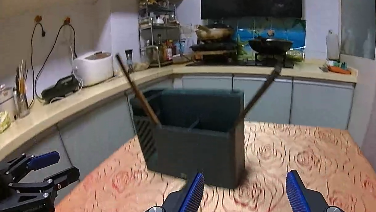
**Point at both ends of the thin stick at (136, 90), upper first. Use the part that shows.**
(115, 54) and (158, 125)

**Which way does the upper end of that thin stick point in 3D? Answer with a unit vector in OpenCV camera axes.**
x=-0.41, y=-0.75, z=-0.52

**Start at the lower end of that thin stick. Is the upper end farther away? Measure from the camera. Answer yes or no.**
no

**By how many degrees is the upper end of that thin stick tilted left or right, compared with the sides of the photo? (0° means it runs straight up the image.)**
32° left

